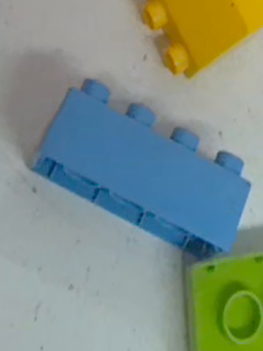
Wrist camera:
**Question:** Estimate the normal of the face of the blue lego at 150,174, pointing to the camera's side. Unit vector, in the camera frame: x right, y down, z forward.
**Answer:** x=0.16, y=-0.10, z=-0.98

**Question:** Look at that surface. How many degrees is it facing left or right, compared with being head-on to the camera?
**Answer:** 10° right.

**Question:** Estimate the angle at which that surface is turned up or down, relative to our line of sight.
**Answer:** 6° up.

